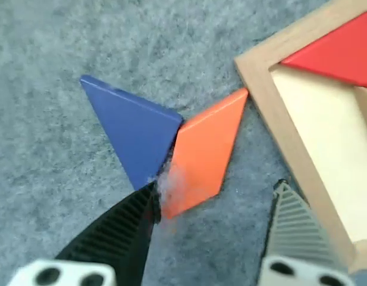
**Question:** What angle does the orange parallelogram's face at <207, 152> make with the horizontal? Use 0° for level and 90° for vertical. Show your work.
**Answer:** Normal (right, down, forward): x=-0.03, y=0.33, z=-0.94
Up: x=-0.04, y=0.30, z=-0.95
Result: 2 degrees.

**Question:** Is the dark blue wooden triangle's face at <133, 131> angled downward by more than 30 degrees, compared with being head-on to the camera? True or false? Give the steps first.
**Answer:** Normal (right, down, forward): x=-0.05, y=0.32, z=-0.95
Result: False.

